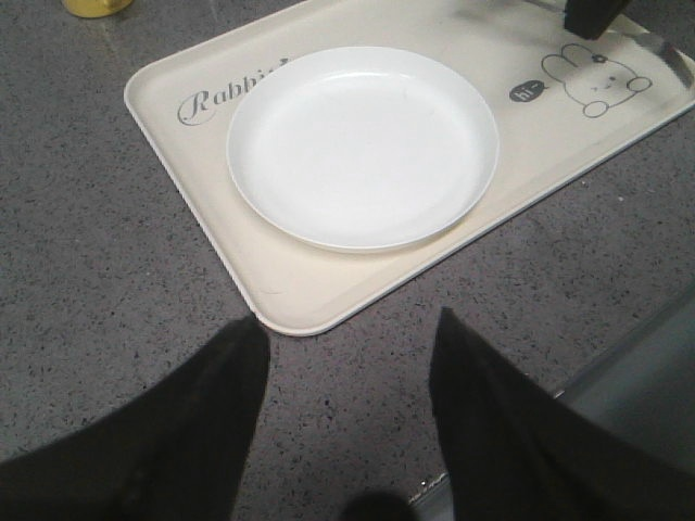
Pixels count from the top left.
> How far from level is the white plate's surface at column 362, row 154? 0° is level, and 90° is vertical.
1°
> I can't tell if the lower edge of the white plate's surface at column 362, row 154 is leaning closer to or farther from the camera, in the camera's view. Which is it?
closer
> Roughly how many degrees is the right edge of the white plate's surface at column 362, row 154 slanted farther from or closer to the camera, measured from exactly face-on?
1° closer
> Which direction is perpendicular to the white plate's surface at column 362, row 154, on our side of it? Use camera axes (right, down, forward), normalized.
x=-0.03, y=-0.49, z=-0.87
